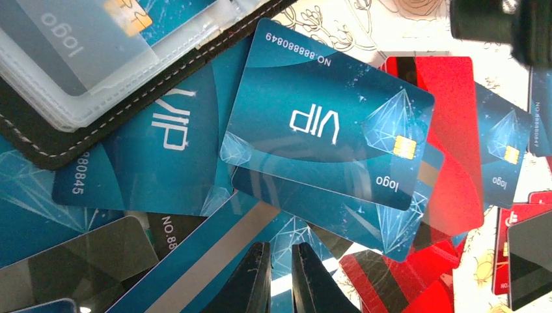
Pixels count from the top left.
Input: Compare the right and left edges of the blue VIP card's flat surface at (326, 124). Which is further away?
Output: right
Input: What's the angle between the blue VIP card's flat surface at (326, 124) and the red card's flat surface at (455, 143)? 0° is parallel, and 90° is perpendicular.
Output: 3 degrees
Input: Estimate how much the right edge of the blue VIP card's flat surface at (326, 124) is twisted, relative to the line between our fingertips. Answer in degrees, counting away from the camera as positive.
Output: 18
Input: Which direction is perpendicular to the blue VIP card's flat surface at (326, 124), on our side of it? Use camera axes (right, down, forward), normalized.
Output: x=0.29, y=0.02, z=-0.96
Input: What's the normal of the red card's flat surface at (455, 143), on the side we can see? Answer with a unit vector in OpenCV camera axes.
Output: x=0.34, y=0.03, z=-0.94
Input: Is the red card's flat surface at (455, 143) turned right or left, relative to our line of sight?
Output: right
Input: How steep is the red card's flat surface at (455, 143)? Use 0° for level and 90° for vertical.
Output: 2 degrees
